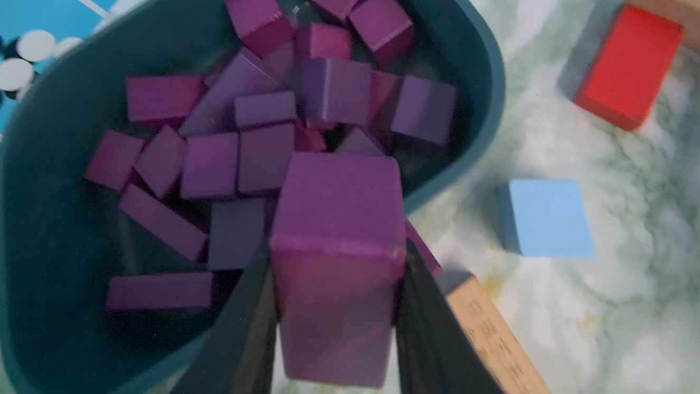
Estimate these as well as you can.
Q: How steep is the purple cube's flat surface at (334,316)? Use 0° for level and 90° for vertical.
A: 49 deg
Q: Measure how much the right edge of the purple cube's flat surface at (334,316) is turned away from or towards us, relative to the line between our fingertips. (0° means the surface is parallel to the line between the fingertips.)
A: towards by 5 deg
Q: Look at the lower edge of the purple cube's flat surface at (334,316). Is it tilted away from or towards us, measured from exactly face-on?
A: away
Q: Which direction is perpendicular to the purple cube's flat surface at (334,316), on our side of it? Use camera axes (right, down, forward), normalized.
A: (-0.03, 0.69, -0.72)
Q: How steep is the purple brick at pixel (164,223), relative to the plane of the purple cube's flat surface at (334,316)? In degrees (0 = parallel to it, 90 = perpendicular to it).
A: 23 deg
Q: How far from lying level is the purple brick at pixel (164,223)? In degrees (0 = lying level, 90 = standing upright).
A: 2 deg
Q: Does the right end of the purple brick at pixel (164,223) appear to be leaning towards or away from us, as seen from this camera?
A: towards
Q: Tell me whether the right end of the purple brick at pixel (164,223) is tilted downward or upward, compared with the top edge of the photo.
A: down
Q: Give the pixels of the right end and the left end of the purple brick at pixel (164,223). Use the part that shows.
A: (204,252) and (122,193)
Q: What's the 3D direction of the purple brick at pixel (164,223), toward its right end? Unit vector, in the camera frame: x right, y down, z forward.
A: (0.89, 0.41, -0.20)
